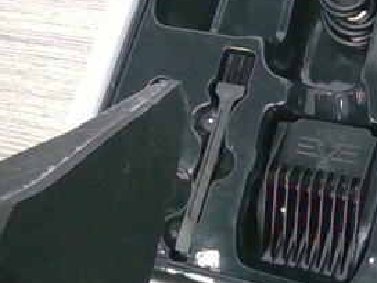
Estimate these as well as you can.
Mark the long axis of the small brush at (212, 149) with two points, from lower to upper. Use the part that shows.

(181, 255) and (241, 49)

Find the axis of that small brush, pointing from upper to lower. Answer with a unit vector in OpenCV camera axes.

[-0.28, 0.95, -0.12]

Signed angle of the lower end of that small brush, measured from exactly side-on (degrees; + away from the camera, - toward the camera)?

-7

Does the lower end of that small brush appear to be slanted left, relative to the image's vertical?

Yes.

